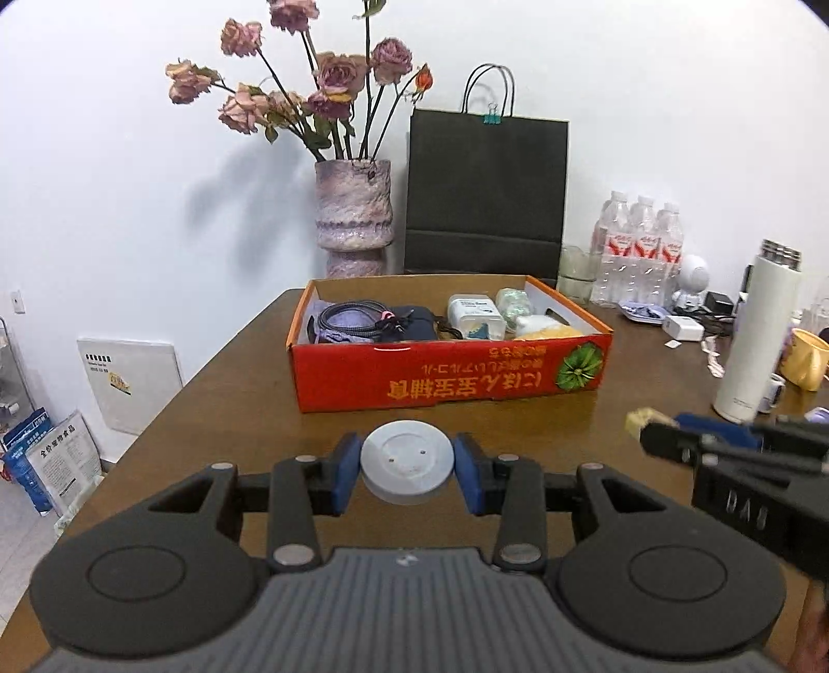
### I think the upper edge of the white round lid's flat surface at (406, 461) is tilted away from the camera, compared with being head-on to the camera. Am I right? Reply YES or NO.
YES

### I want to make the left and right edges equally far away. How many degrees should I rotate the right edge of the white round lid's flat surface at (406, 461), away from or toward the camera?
Turn it 7 degrees away from the camera

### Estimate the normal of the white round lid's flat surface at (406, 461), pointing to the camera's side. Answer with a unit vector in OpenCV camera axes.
x=-0.10, y=-0.75, z=-0.65

